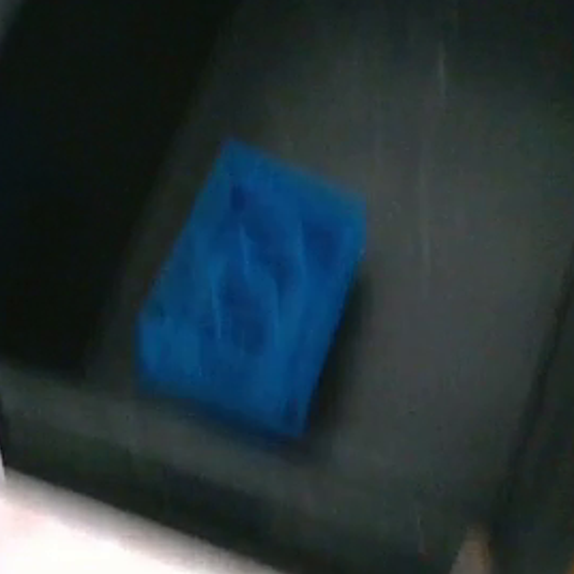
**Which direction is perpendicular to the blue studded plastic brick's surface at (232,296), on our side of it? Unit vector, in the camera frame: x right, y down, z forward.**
x=-0.10, y=-0.34, z=-0.93

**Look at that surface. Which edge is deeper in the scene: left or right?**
the left edge

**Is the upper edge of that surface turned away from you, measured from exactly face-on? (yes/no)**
yes

